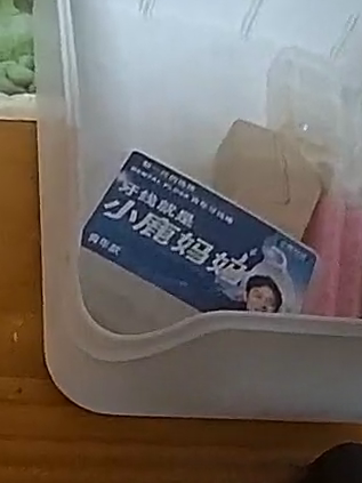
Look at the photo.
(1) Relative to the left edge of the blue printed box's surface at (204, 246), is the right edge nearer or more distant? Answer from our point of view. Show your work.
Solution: Normal (right, down, forward): x=0.34, y=-0.56, z=-0.75
Result: More distant
